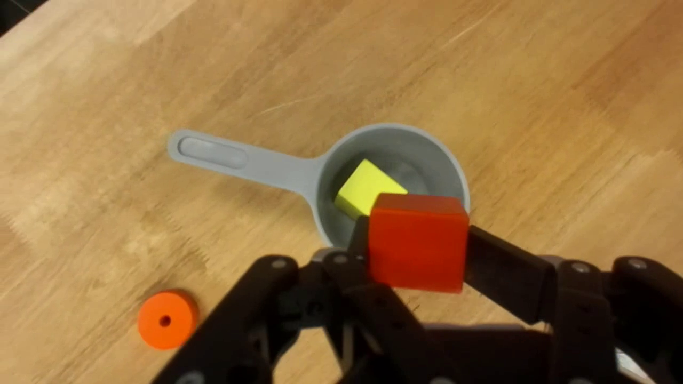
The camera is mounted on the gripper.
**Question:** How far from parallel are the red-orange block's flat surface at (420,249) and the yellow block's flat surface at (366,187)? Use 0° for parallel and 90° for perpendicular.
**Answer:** 18°.

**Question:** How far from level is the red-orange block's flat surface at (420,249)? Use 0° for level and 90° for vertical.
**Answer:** 20°.

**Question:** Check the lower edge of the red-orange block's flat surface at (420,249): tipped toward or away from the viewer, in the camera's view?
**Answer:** Away.

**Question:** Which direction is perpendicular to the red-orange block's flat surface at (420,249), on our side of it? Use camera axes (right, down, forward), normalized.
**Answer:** x=-0.20, y=0.14, z=-0.97

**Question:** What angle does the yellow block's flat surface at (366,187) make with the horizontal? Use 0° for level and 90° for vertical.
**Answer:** 5°.

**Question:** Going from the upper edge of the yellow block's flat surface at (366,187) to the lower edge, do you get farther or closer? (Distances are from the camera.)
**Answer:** Closer.

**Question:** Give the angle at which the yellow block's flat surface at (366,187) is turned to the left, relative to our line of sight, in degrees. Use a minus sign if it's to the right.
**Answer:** 1

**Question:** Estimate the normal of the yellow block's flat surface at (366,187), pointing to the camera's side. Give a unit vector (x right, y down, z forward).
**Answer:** x=-0.07, y=-0.14, z=-0.99

